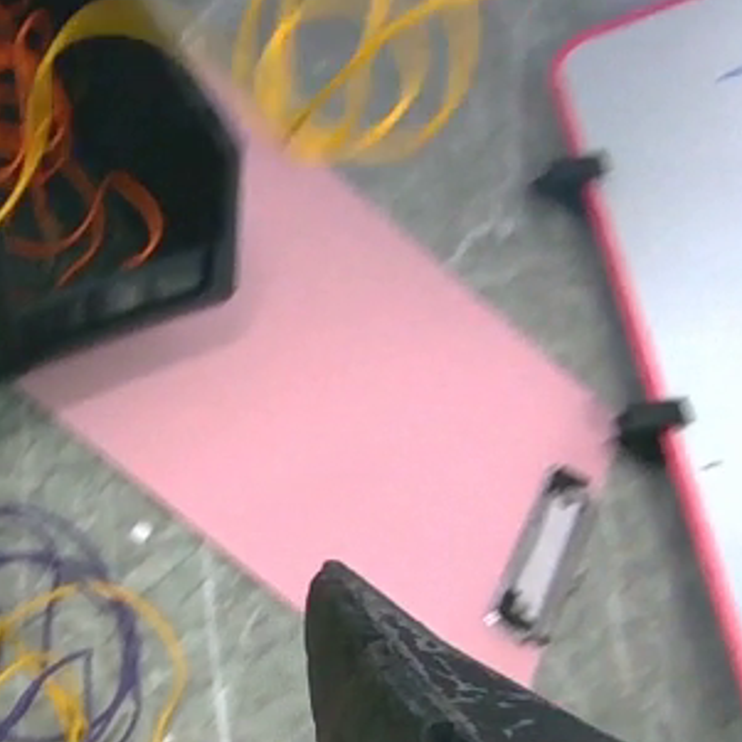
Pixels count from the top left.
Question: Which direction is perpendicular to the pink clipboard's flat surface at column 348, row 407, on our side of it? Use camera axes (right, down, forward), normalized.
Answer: [0.56, -0.44, -0.70]

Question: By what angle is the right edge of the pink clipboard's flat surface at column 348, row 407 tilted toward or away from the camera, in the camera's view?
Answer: 37 degrees away

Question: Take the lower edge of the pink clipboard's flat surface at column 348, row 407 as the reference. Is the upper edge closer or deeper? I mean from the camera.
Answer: deeper

